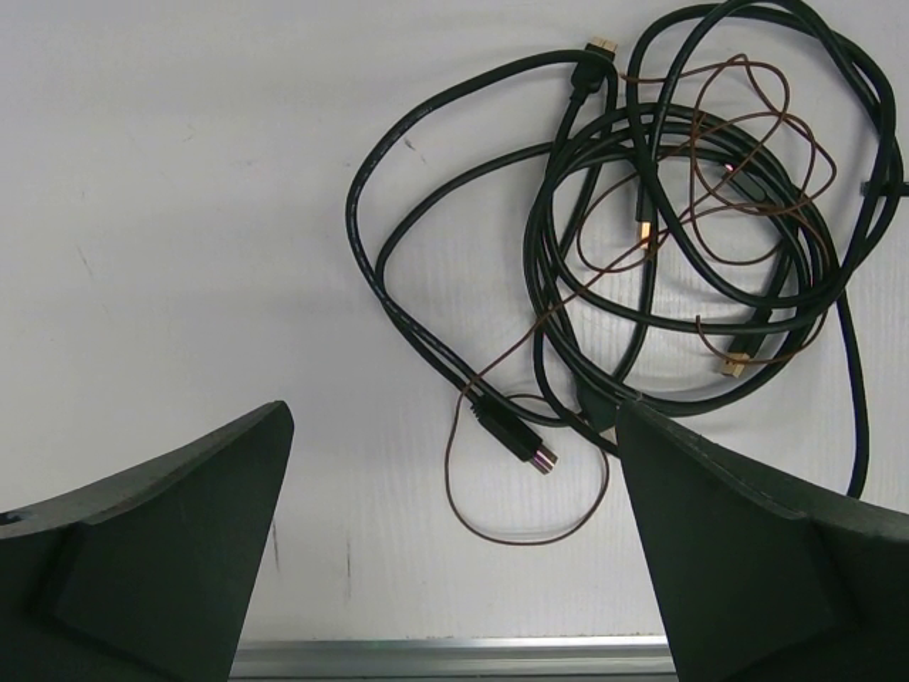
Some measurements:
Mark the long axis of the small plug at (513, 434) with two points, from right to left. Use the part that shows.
(553, 468) and (475, 402)
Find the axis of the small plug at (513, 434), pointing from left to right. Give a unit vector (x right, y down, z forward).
(0.76, 0.65, 0.04)
